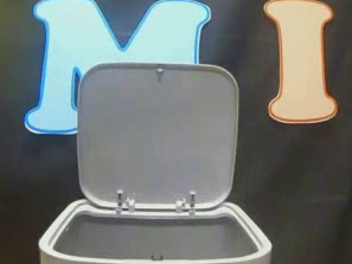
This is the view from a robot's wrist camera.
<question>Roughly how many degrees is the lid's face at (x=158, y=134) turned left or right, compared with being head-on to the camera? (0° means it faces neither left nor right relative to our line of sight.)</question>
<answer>5 deg right</answer>
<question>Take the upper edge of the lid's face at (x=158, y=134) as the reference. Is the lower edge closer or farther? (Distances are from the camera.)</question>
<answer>Farther</answer>
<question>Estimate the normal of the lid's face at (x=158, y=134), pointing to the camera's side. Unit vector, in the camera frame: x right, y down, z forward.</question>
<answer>[0.13, 0.17, -0.98]</answer>
